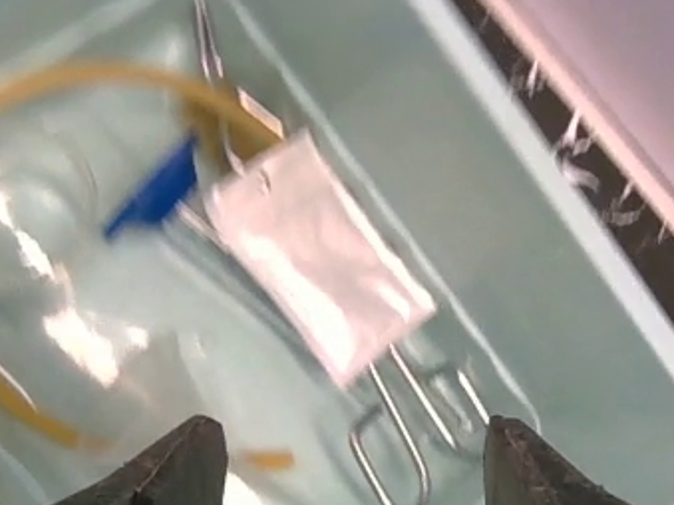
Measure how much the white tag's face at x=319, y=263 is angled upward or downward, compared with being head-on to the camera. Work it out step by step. Normal (right, down, forward): (0.28, -0.26, -0.92)
Result: Upward by 15°.
